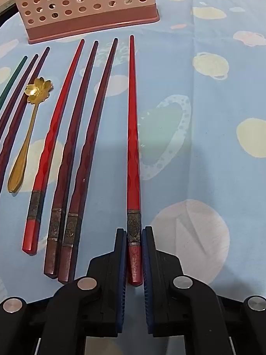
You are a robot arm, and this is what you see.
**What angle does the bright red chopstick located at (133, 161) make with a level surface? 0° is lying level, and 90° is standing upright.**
0 degrees

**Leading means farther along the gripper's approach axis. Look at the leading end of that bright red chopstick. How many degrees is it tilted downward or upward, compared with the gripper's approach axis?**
44 degrees upward

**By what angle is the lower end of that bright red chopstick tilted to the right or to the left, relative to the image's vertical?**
1 degree to the right

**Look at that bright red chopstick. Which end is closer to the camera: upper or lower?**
The lower end

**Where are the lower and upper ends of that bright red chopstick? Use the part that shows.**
(134, 287) and (131, 35)

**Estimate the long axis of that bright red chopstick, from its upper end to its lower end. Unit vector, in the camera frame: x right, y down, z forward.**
x=0.01, y=0.85, z=-0.52

